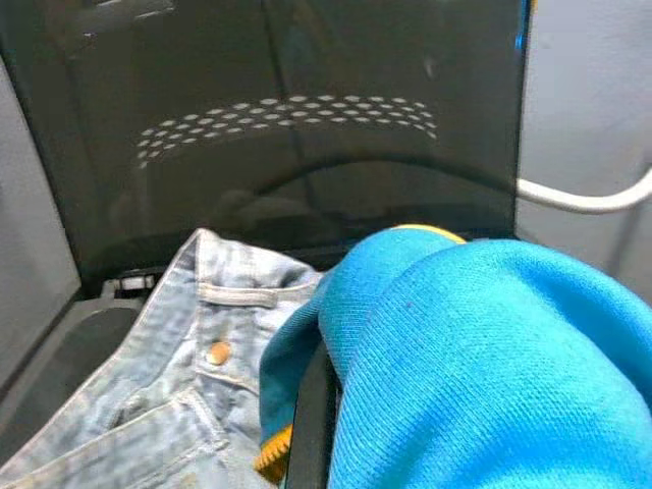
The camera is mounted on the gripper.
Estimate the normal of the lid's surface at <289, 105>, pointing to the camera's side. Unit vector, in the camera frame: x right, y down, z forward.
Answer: [0.09, 0.51, -0.86]
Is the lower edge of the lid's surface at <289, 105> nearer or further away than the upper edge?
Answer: further away
